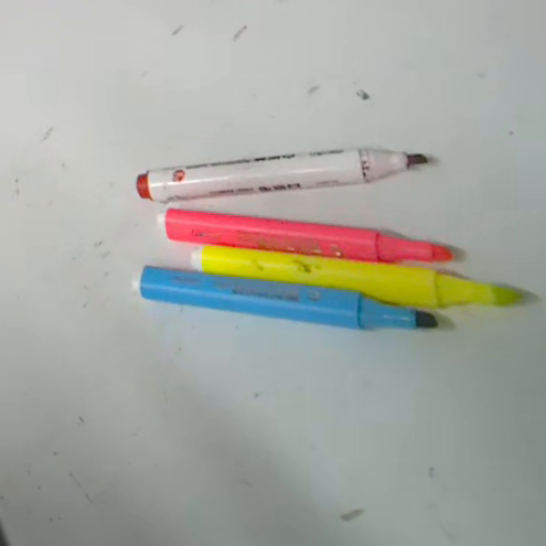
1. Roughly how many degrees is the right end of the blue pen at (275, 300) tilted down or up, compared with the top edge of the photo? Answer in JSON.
{"direction": "down", "degrees": 7}
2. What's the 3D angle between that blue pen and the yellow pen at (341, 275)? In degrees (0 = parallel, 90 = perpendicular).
3 degrees
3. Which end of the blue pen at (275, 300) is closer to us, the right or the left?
the right end
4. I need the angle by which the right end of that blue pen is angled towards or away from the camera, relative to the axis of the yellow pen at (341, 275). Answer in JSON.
{"direction": "towards", "degrees": 2}
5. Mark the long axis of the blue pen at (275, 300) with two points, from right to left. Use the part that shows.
(437, 321) and (137, 282)
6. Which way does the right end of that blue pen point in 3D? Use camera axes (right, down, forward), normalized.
x=0.97, y=0.04, z=-0.25
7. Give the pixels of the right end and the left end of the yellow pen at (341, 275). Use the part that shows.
(519, 300) and (194, 255)
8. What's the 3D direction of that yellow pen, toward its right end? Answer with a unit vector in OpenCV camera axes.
x=0.97, y=0.08, z=-0.21
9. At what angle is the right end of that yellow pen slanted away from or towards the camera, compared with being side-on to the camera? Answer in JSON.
{"direction": "towards", "degrees": 9}
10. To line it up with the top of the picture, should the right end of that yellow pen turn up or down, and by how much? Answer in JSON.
{"turn": "up", "degrees": 8}
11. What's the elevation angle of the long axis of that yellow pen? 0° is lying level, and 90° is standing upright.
3 degrees
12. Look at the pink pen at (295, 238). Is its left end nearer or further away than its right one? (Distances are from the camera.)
further away
